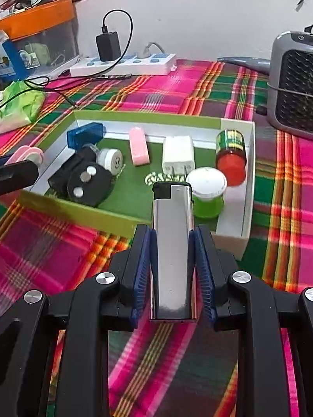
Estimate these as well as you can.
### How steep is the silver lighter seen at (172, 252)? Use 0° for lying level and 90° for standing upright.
12°

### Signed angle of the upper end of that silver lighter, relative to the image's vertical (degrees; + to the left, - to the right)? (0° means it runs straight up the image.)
2

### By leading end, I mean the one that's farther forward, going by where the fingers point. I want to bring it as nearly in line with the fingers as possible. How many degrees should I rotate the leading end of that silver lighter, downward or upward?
Turn it downward by 41°

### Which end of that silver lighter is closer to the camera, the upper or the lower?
The lower end

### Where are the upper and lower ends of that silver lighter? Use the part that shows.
(170, 182) and (174, 321)

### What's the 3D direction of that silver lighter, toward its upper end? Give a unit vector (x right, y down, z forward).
(0.01, -0.91, 0.42)

